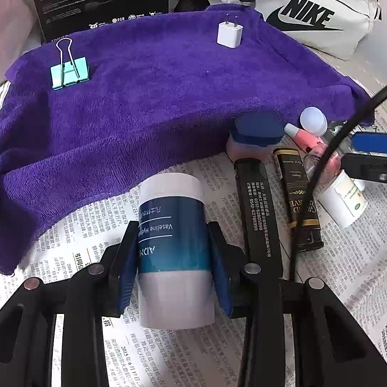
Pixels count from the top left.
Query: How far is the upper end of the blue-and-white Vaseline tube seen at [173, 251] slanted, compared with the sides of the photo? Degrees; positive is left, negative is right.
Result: 2
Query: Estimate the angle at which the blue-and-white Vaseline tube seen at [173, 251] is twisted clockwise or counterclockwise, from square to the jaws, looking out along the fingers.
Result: Counterclockwise by 2°.
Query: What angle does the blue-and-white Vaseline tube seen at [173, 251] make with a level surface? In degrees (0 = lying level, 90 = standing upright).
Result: 3°.
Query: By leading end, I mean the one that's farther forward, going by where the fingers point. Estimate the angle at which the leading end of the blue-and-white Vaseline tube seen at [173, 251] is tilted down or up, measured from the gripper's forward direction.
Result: Up by 47°.
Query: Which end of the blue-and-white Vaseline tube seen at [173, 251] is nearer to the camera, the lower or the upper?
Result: Lower.
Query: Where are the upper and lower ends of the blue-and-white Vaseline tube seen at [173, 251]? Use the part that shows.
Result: [170, 172] and [175, 329]
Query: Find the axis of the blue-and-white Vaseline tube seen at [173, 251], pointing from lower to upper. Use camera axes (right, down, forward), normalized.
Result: [-0.07, -0.92, 0.38]
